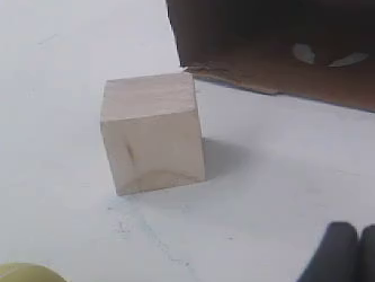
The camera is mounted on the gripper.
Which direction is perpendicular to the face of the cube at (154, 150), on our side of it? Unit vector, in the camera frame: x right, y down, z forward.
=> (0.03, 0.54, -0.84)
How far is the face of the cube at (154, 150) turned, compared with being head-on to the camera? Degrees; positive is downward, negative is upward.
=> 34
